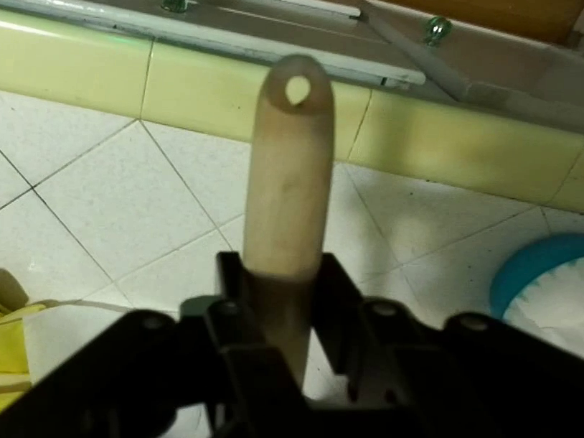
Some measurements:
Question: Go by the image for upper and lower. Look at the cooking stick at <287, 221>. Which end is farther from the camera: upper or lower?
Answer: lower

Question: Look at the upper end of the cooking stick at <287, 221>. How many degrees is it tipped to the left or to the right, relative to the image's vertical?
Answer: 3 deg right

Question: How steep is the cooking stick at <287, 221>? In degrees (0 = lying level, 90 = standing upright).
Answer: 21 deg

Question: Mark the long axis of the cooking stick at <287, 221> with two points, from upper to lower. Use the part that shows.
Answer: <296, 55> and <279, 383>

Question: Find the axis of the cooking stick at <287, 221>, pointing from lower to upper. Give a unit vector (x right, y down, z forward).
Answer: (0.05, -0.98, -0.17)

